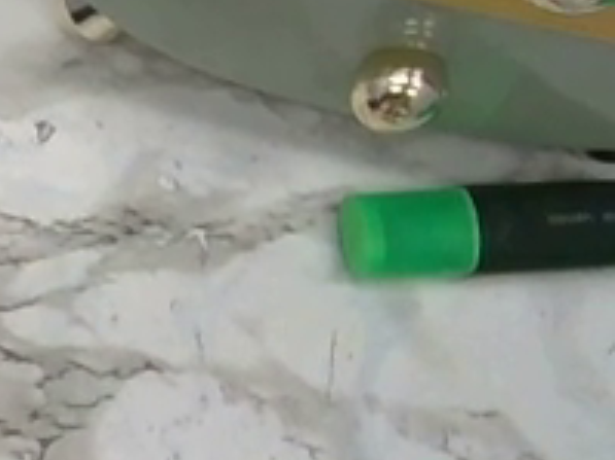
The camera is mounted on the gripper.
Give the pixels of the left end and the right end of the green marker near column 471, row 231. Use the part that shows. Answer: column 343, row 241 and column 614, row 219
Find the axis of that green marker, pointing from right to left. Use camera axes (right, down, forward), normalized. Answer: x=-0.91, y=0.06, z=-0.42
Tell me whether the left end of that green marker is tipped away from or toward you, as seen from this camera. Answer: toward
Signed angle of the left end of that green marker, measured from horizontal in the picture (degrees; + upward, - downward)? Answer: -5
